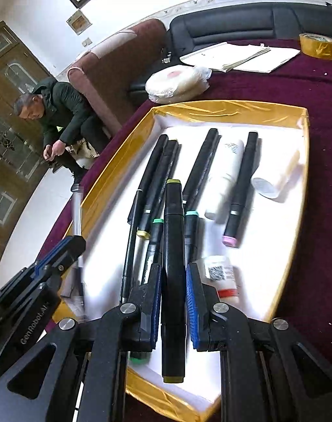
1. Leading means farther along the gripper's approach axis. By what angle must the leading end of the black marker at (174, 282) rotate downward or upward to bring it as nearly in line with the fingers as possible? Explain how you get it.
Ends: upper (172, 179); lower (174, 383)
Axis, lower to upper (right, down, forward): x=0.01, y=-0.82, z=0.57
Fingers: x=0.02, y=-0.21, z=0.98
Result: turn it 43 degrees down
